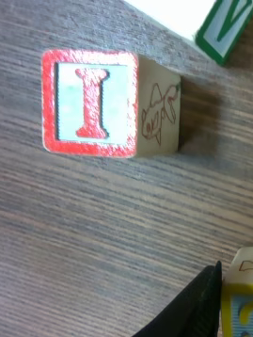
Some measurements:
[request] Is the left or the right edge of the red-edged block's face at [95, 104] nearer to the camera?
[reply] the right edge
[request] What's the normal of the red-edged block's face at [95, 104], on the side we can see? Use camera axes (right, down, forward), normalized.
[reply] (-0.49, 0.10, -0.87)
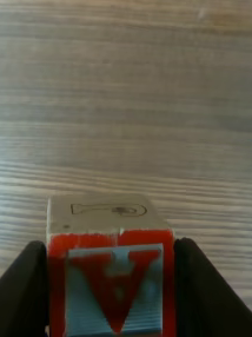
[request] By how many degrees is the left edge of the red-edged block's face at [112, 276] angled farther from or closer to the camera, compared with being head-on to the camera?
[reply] closer to the camera by 6 deg
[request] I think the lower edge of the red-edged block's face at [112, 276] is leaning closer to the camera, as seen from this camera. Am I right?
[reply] no
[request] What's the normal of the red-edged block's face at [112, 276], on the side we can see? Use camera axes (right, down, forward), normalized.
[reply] (0.12, 0.24, -0.96)
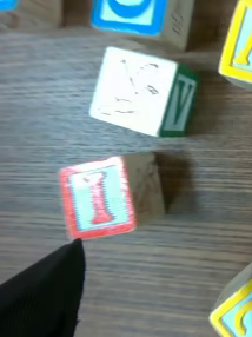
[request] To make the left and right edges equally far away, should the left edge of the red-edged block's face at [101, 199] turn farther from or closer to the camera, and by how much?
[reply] turn it closer to the camera by 30 deg
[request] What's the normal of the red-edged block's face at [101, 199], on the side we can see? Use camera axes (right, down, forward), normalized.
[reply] (-0.44, 0.08, -0.89)
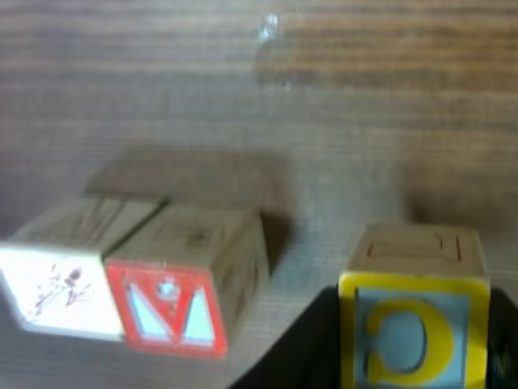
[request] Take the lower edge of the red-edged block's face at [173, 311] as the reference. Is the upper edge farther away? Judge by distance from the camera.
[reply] no
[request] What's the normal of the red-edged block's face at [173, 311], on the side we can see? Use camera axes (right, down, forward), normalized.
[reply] (-0.38, 0.48, -0.79)
